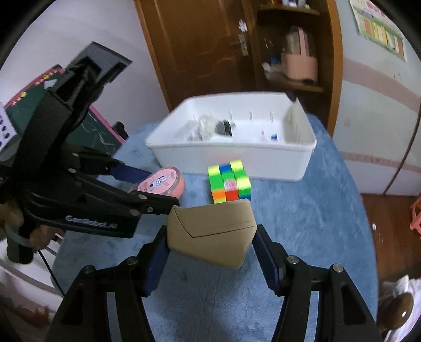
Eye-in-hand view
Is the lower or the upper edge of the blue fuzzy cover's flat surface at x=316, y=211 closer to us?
lower

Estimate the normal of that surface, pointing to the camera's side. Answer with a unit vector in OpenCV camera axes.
(-0.21, -0.72, -0.66)

